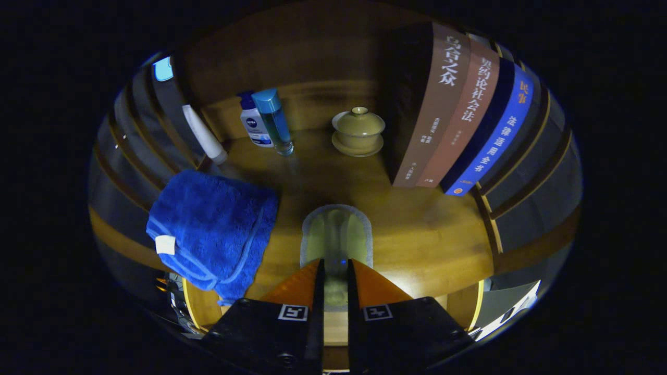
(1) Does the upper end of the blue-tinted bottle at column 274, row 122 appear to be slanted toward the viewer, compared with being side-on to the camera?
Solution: yes
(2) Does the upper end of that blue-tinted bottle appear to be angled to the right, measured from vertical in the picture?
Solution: no
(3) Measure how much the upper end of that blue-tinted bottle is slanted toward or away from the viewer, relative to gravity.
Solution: 5° toward
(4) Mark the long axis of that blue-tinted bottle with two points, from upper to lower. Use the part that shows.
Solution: column 263, row 90 and column 288, row 155
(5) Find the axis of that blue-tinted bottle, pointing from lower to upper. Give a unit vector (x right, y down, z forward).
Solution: [-0.03, -0.47, -0.88]
